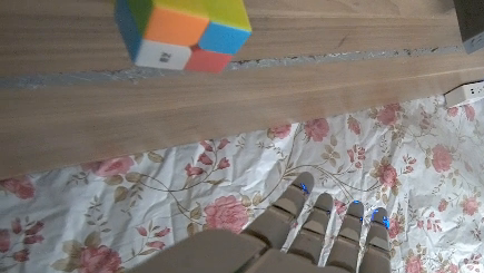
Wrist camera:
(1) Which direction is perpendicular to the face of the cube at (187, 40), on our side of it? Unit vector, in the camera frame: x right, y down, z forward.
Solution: (0.27, 0.92, -0.28)
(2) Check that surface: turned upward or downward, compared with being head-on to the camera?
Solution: downward
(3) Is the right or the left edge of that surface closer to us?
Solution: the left edge
